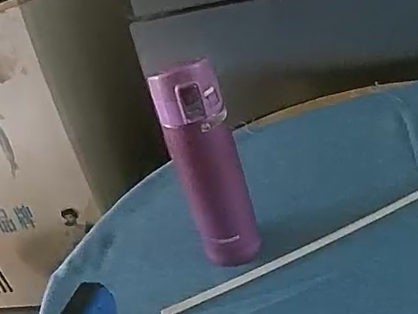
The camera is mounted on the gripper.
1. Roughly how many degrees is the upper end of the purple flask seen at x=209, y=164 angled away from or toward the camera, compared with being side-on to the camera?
toward by 33°
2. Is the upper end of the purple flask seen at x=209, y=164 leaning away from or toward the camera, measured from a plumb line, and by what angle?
toward by 1°
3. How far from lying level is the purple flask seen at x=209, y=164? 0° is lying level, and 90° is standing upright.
88°
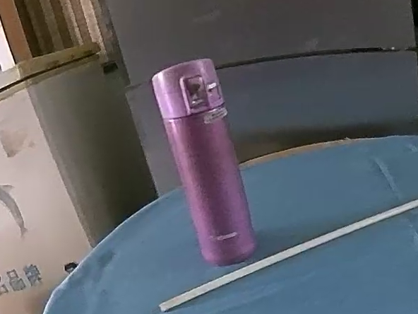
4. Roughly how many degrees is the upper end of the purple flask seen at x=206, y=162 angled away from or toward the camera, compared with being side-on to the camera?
toward by 20°
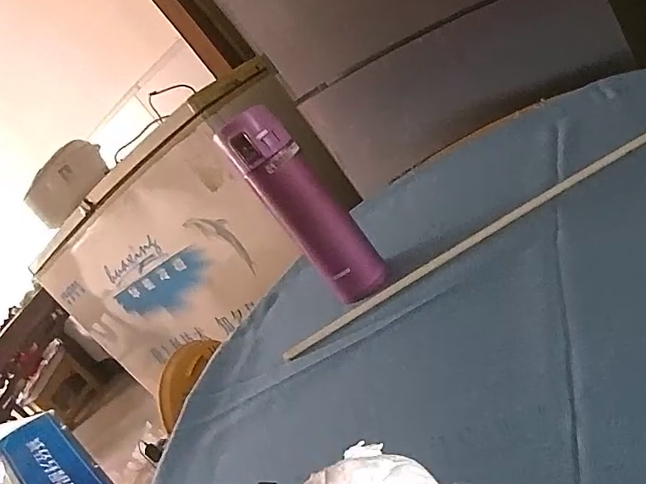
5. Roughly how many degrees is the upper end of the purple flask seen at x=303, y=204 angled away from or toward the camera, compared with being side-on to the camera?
toward by 16°
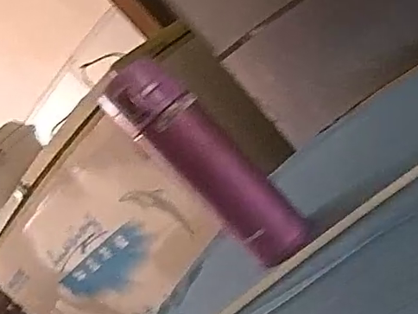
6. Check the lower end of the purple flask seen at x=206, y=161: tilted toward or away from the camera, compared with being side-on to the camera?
away
